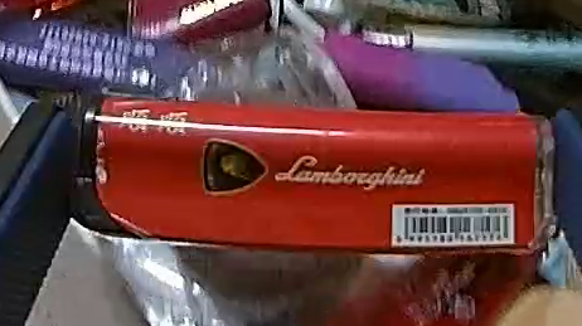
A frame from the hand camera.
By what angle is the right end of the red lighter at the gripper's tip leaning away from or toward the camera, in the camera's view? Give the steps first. Ends: right [550, 188]; left [82, 161]
Axis, left to right (right, down, forward): [1.00, 0.07, -0.05]
Result: 1° toward.
